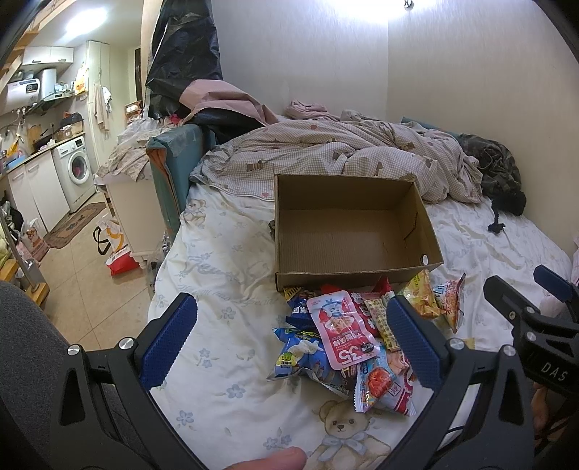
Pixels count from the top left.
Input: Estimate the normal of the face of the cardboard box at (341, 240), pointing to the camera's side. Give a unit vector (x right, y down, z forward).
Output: x=0.03, y=-0.51, z=-0.86
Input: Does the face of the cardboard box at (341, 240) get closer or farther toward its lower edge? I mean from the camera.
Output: Closer.
